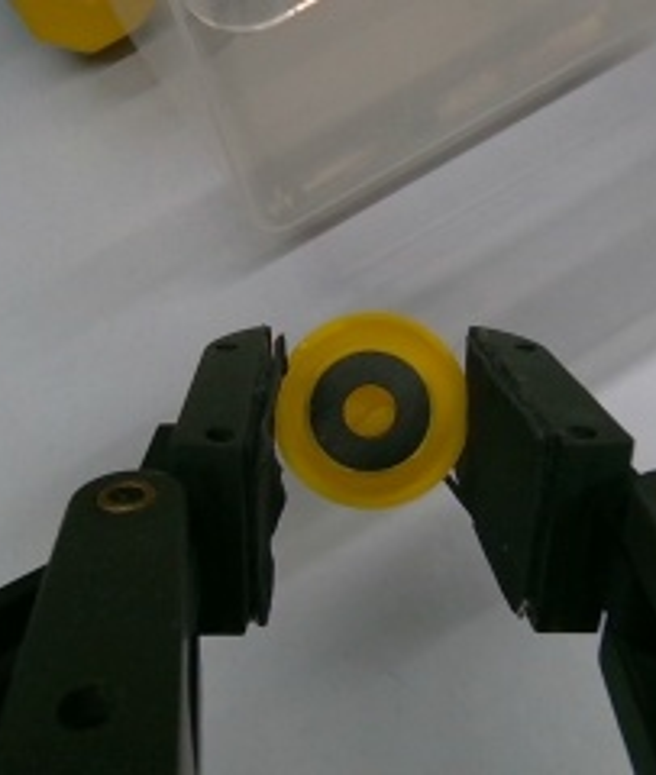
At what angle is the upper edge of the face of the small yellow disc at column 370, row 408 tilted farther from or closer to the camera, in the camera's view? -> closer to the camera by 4°
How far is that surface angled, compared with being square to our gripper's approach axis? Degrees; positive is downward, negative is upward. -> -15
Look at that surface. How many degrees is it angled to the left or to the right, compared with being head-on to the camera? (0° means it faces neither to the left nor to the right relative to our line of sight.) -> to the left by 1°
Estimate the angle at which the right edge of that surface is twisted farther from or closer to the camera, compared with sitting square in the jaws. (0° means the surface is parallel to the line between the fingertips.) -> closer to the camera by 5°
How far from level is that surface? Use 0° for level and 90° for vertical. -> 22°
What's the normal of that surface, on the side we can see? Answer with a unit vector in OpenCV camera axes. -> (-0.08, 0.04, -1.00)
